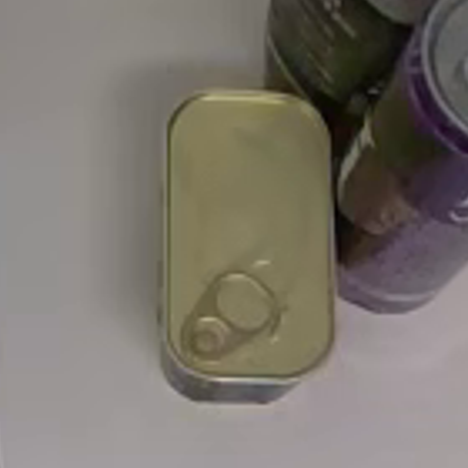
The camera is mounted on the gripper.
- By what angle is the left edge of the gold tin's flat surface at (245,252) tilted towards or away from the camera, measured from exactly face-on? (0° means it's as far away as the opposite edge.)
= 7° towards
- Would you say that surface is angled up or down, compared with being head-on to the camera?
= up
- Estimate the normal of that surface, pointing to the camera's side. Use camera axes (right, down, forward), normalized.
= (0.11, -0.30, -0.95)
